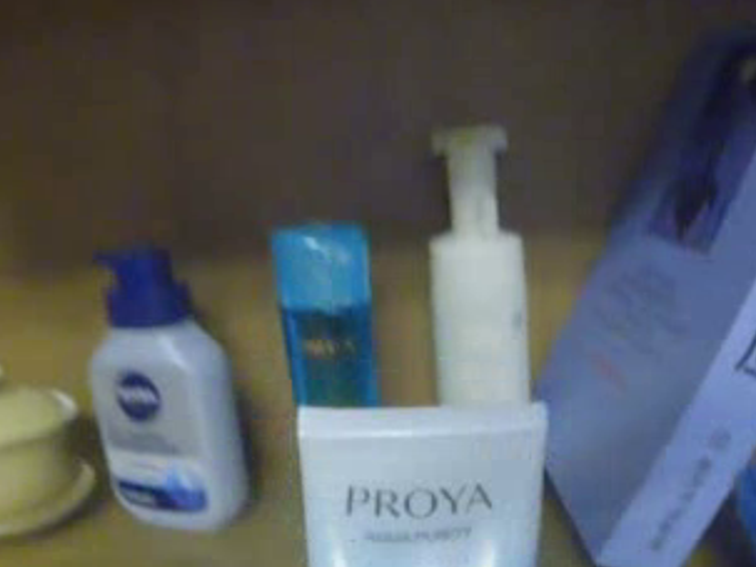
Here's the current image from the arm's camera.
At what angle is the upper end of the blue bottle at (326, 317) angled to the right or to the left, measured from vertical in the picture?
Left by 9°
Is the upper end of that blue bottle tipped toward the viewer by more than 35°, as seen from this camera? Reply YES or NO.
NO
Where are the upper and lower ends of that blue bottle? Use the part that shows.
(312, 224) and (341, 410)
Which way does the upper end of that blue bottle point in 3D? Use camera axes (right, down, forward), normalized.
(-0.10, -0.95, -0.30)
